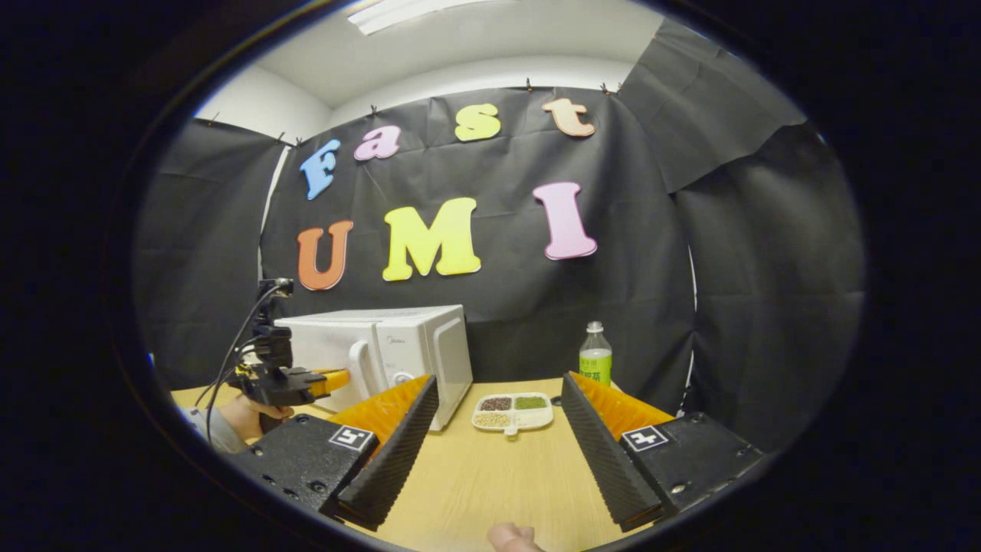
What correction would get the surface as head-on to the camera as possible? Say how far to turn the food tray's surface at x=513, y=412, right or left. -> turn it right by 7°
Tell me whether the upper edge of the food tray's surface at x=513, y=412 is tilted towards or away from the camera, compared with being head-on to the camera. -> away
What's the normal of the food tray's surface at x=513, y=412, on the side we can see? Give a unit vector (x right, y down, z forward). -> x=-0.08, y=-0.99, z=0.07
